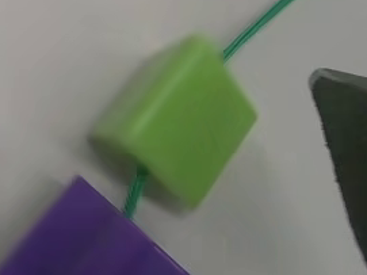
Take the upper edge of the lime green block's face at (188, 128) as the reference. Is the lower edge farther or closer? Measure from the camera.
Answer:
farther
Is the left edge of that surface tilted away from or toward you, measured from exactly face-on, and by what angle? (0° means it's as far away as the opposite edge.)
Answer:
toward me by 32 deg
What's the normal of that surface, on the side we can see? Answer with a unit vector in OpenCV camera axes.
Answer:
[0.51, 0.17, -0.84]
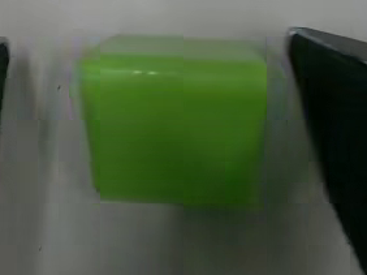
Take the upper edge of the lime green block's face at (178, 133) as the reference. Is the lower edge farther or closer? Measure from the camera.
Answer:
farther
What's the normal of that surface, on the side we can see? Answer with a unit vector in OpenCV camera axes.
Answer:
[-0.07, 0.58, -0.81]
